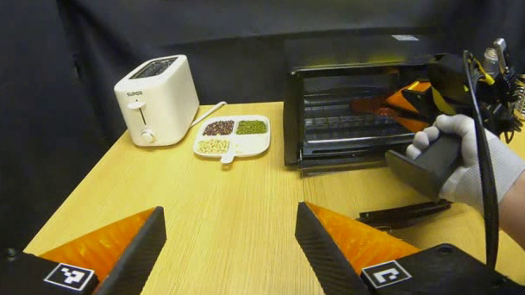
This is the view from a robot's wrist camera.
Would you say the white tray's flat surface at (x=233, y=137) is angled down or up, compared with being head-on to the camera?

up

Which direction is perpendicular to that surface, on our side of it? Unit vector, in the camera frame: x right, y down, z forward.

(-0.04, -0.76, -0.64)

